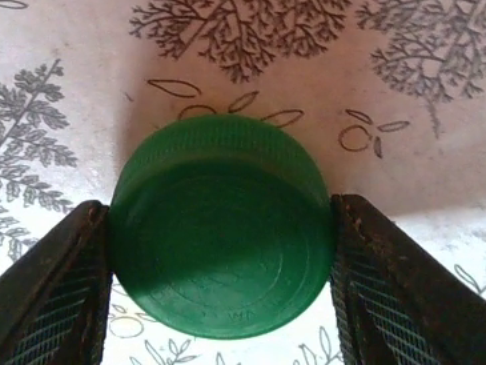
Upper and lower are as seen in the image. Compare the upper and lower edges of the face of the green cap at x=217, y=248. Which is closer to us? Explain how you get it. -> Normal (right, down, forward): (-0.01, 0.50, -0.87)
Result: The upper edge.
